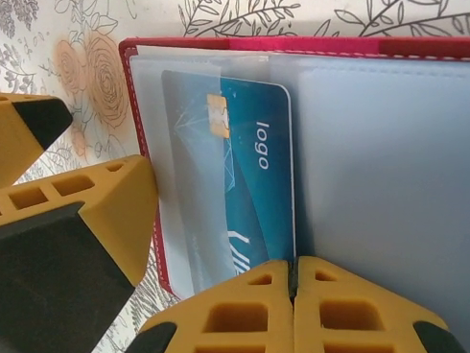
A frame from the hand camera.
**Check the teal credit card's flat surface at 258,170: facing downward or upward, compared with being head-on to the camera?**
Downward.

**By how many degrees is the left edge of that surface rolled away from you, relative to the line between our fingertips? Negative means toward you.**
39

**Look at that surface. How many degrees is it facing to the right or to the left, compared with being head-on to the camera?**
46° to the left.

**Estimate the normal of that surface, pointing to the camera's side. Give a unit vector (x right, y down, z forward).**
(-0.73, 0.30, -0.61)

